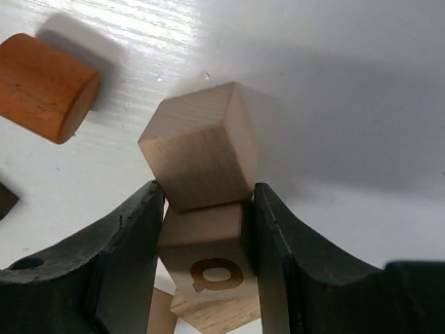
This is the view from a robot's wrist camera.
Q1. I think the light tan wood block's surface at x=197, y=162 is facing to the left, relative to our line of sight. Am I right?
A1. yes

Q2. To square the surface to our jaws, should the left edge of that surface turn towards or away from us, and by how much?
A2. turn it towards us by 7 degrees

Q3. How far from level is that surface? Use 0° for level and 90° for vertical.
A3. 3 degrees

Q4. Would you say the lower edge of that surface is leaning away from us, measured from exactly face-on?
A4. yes

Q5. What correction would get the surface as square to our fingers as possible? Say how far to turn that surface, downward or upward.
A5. turn it down by 20 degrees

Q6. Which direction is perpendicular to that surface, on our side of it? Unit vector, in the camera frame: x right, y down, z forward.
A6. [-0.13, 0.55, -0.83]

